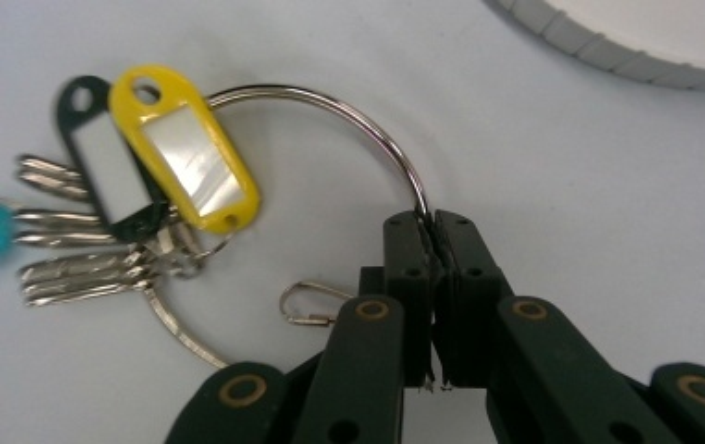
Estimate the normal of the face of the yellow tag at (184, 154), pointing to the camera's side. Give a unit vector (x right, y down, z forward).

[0.13, 0.23, -0.96]

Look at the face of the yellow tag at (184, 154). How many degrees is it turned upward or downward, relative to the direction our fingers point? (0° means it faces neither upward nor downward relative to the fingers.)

up by 4°

